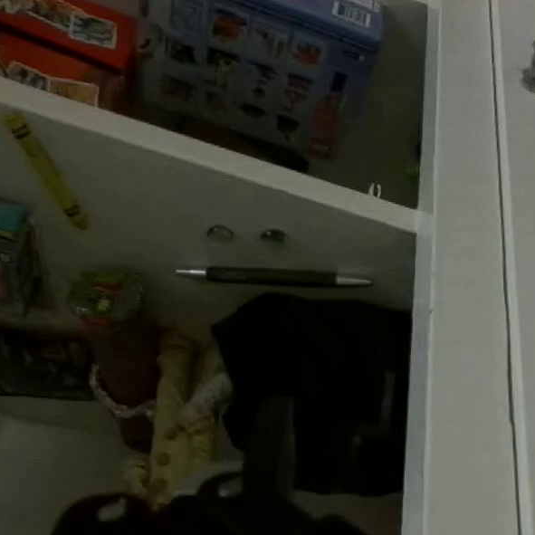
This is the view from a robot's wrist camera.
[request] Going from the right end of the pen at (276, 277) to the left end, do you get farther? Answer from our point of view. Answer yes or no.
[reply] Yes.
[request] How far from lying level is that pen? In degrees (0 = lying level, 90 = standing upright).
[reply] 1°.
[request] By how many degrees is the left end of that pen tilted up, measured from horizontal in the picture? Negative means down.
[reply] 3
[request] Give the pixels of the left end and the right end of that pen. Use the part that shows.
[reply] (175, 272) and (373, 282)
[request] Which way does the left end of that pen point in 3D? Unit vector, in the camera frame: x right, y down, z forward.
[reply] [-0.97, -0.04, 0.23]
